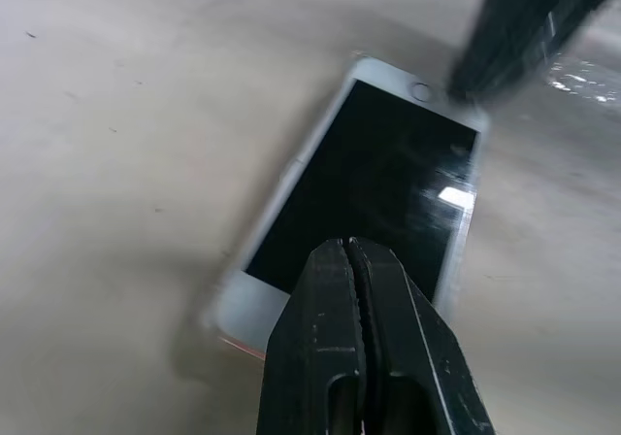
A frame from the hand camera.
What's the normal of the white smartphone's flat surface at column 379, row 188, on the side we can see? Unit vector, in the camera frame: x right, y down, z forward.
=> (0.17, -0.50, -0.85)
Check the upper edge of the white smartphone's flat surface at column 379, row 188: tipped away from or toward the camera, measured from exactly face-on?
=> away from the camera
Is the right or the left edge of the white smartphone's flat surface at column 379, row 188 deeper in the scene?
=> the right edge
